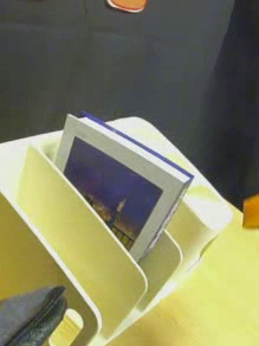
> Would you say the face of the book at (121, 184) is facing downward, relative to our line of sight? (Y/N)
Y
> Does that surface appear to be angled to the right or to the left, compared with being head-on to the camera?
to the left
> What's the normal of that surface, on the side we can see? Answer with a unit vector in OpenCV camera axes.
[-0.54, 0.20, -0.82]
